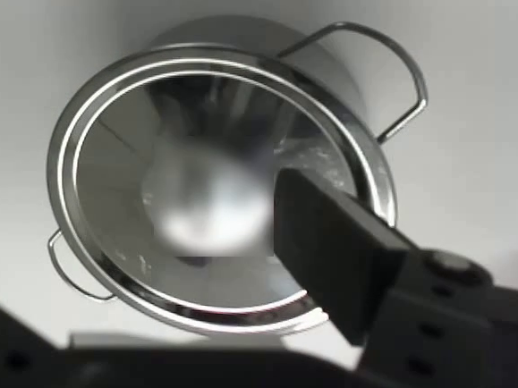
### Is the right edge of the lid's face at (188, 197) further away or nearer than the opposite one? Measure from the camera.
nearer

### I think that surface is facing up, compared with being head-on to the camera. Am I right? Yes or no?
no

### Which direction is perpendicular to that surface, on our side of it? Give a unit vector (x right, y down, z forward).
x=-0.09, y=0.36, z=-0.93

